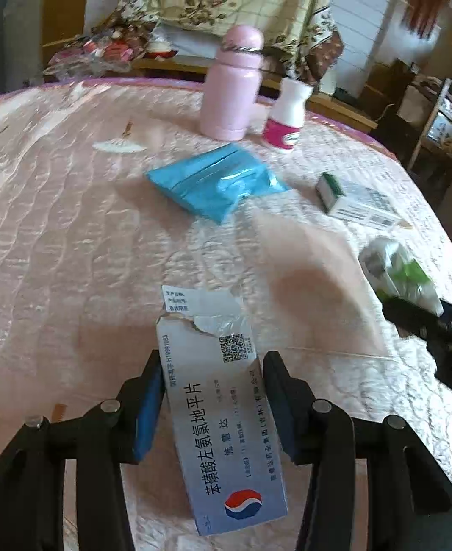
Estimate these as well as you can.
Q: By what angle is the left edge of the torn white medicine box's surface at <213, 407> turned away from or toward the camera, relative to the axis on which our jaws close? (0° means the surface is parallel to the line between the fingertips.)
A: 11° toward
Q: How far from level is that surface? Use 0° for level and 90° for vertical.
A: 8°
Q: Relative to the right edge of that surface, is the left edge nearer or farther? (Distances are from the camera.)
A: nearer
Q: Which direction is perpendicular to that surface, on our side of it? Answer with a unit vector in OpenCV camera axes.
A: [0.25, -0.45, -0.86]
